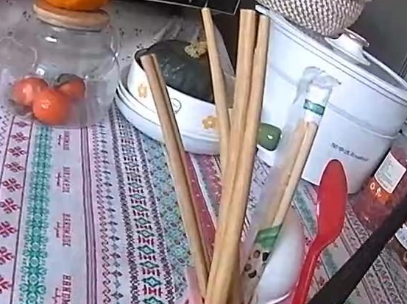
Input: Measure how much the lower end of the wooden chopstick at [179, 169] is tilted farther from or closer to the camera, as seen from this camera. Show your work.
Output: Ends: lower [203, 287]; upper [148, 54]
Axis, upper to lower (right, down, forward): (0.20, 0.97, 0.16)
Result: 12 degrees farther from the camera
